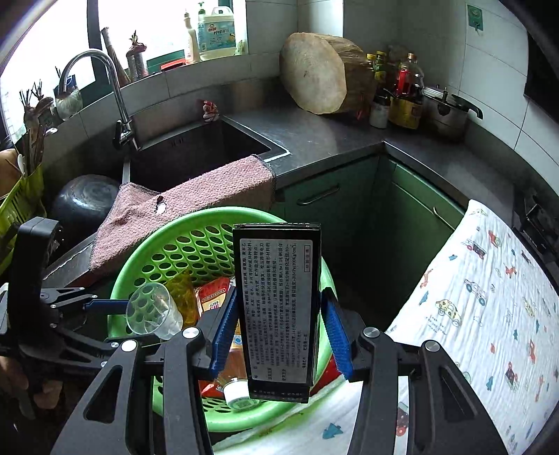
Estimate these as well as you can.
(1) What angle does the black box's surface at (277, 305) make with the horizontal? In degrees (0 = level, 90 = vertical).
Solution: 33°
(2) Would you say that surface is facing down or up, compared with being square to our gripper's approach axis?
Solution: up
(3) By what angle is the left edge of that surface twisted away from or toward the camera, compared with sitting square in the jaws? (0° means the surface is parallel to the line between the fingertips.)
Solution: 9° away from the camera
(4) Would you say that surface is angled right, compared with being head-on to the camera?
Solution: no
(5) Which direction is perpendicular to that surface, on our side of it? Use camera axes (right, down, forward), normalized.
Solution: x=-0.15, y=-0.18, z=-0.97
